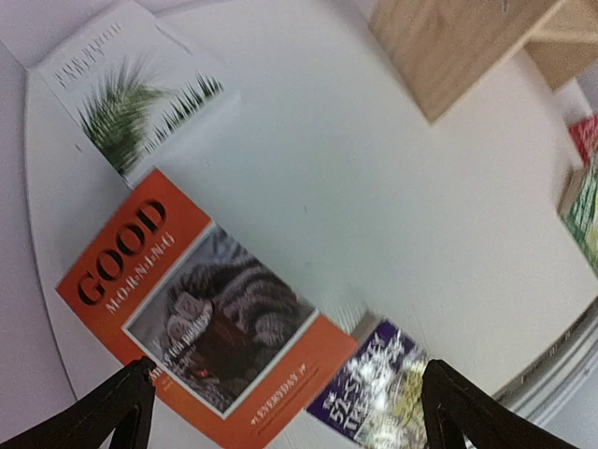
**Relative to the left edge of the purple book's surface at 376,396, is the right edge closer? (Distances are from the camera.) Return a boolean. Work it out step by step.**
Normal (right, down, forward): (0.11, -0.21, -0.97)
Result: False

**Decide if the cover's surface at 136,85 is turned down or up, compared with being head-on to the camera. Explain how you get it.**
Normal (right, down, forward): (0.13, -0.19, -0.97)
Result: Up.

